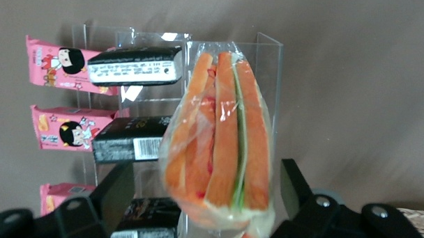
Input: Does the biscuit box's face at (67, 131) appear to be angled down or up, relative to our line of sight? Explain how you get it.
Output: Normal (right, down, forward): (-0.09, 0.37, -0.92)
Result: Down
